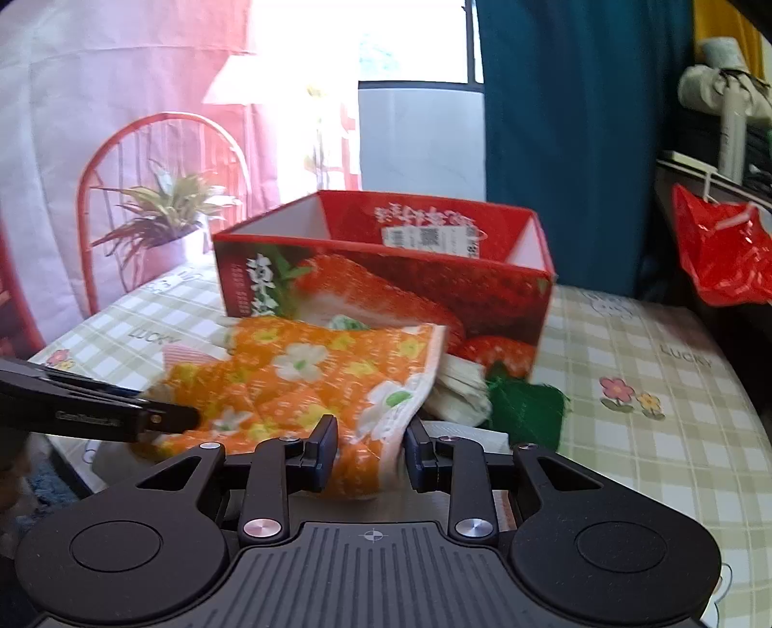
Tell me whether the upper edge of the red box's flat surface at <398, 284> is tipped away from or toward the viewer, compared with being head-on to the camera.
Toward

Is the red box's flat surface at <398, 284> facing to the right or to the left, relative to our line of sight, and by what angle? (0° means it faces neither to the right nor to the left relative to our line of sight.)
Left by 19°

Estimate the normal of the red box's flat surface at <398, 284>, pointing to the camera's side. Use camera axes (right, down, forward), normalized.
[-0.33, 0.44, -0.83]

